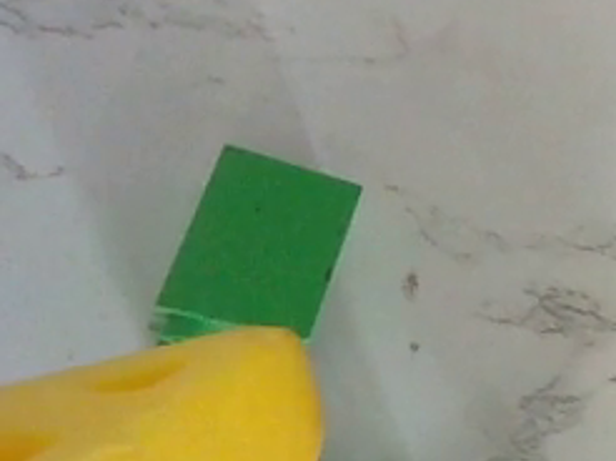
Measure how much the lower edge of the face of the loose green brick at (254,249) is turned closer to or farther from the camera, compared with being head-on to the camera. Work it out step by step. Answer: Normal (right, down, forward): x=0.15, y=-0.22, z=-0.96
Result: 12° closer
